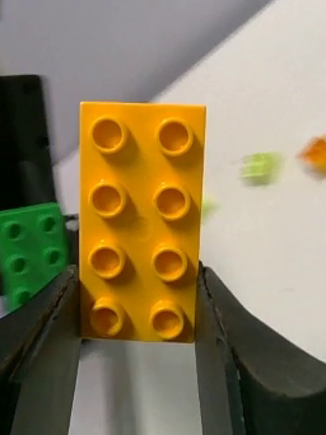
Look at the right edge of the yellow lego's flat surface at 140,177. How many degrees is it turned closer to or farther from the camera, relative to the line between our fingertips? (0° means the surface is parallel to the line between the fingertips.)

closer to the camera by 1°

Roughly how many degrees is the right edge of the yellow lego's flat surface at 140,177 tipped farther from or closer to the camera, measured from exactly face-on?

closer to the camera by 3°

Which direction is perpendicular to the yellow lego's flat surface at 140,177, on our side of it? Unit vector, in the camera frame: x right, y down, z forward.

x=-0.01, y=0.17, z=-0.99

